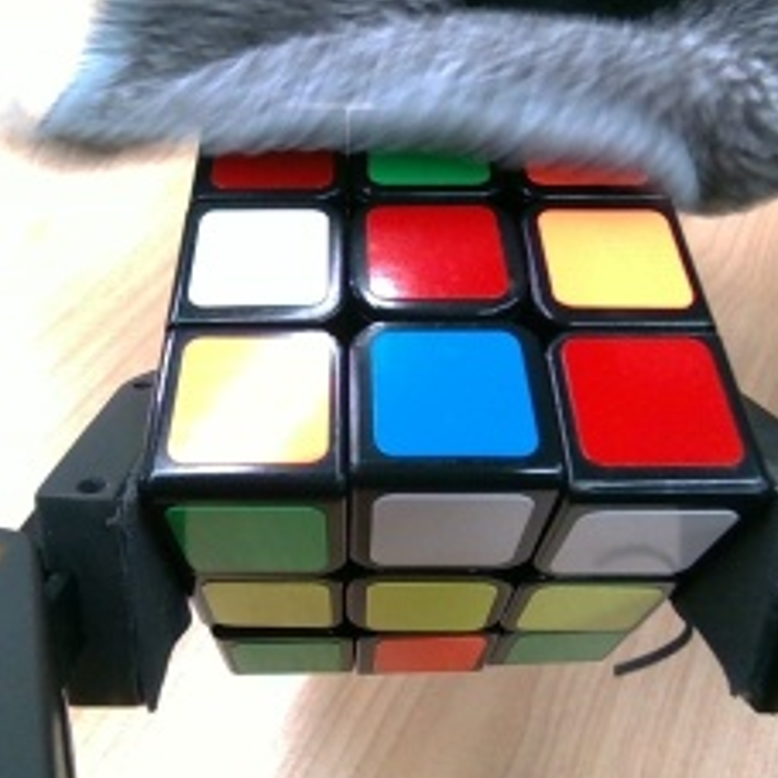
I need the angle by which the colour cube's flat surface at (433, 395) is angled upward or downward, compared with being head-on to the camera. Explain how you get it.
Normal (right, down, forward): [0.06, -0.53, -0.85]
Result: up by 32°
